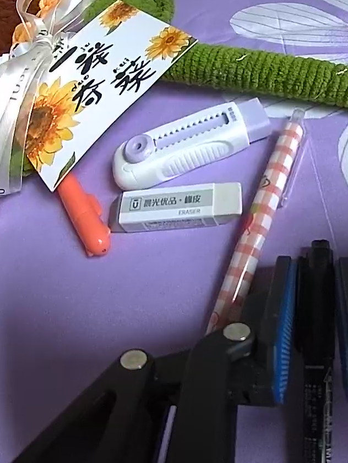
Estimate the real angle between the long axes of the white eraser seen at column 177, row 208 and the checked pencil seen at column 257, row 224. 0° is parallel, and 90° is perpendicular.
67°

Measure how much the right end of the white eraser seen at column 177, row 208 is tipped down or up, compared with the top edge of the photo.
6° up

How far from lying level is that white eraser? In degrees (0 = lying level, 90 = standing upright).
1°

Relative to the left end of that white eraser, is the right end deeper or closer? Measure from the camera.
closer

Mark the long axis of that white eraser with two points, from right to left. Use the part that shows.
column 243, row 201 and column 111, row 215

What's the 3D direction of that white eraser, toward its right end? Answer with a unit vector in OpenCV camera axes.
[0.95, -0.10, -0.31]

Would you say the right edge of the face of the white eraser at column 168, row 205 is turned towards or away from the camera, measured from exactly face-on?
towards the camera

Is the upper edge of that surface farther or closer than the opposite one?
farther

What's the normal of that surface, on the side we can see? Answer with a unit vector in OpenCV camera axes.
[-0.33, -0.38, -0.87]

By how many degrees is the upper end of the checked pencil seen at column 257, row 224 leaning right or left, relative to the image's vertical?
20° right

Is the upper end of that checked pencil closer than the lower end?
no

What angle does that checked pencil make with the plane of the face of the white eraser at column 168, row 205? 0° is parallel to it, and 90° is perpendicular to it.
1°

